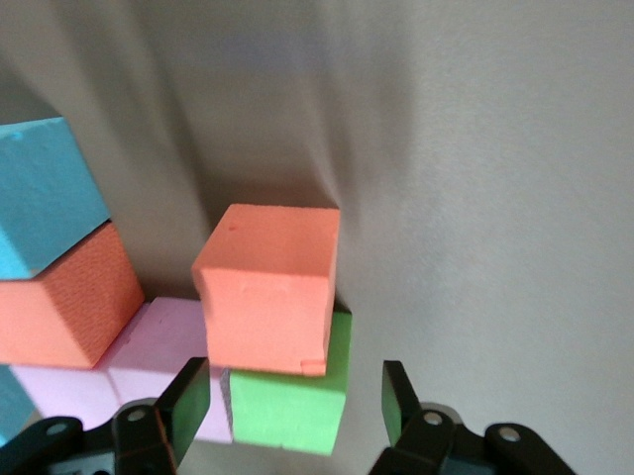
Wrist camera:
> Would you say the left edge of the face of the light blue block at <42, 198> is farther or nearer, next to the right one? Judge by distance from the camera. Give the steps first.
Normal (right, down, forward): [0.98, -0.05, -0.21]
Result: Nearer
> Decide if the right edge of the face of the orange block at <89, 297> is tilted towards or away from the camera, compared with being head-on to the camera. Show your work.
Normal (right, down, forward): [0.98, -0.01, -0.19]
Result: Away
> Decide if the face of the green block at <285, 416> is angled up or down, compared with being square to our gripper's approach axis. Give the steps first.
Normal (right, down, forward): [-0.14, 0.51, -0.85]
Fingers: [0.01, -0.08, 1.00]
Result: Down
